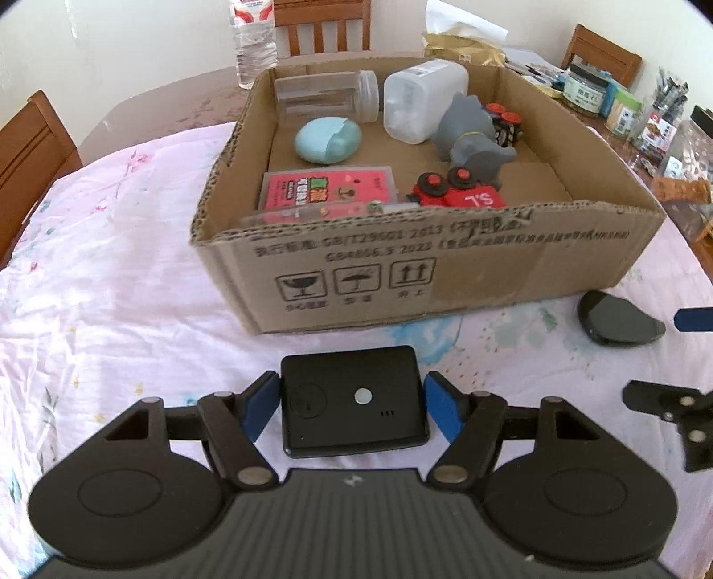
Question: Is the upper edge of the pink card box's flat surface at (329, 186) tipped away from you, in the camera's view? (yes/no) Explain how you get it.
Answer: Normal (right, down, forward): x=0.01, y=-0.51, z=-0.86
Result: Yes.

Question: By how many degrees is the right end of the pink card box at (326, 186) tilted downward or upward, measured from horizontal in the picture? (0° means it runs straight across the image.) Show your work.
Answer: Ends: right (395, 181); left (258, 195)
Result: 6 deg upward.

